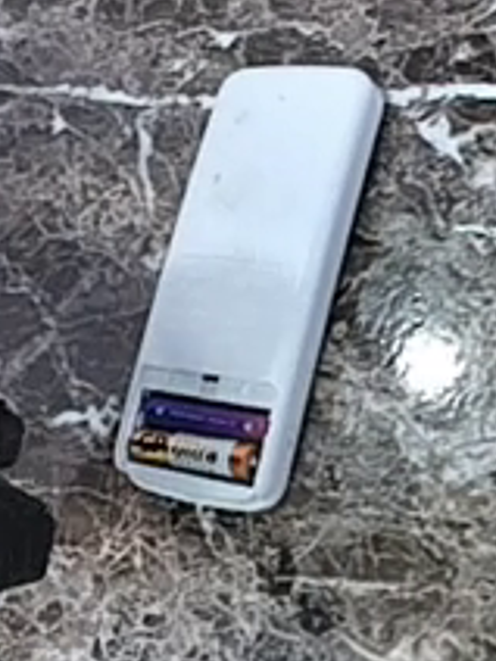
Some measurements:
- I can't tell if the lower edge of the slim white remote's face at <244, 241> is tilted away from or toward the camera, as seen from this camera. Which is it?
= toward
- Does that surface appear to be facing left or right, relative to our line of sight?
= left
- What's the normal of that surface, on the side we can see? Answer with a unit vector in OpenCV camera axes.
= [-0.47, -0.32, -0.82]
